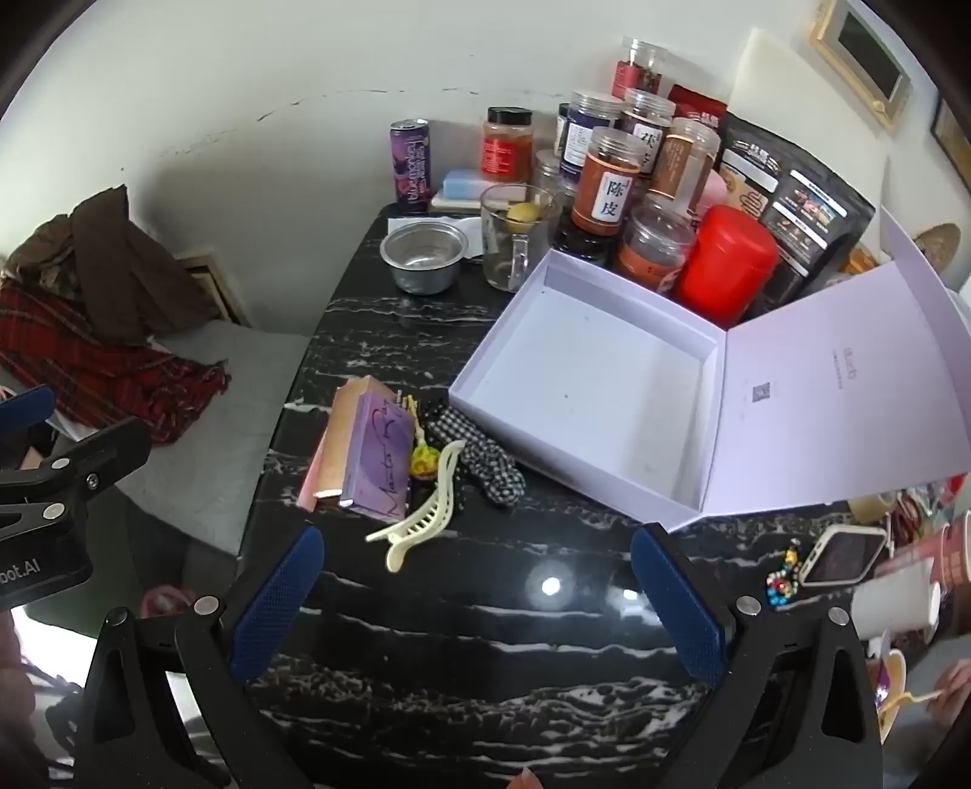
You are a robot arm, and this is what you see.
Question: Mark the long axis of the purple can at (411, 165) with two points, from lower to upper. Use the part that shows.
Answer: (415, 212) and (408, 118)

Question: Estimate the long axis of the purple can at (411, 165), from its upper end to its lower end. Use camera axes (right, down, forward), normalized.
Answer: (-0.05, 0.55, 0.83)

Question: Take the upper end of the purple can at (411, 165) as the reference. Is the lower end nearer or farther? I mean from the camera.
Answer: Farther

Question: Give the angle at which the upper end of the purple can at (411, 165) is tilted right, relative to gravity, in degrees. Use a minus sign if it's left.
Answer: 0

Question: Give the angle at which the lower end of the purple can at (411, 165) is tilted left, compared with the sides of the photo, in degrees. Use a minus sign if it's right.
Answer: -4

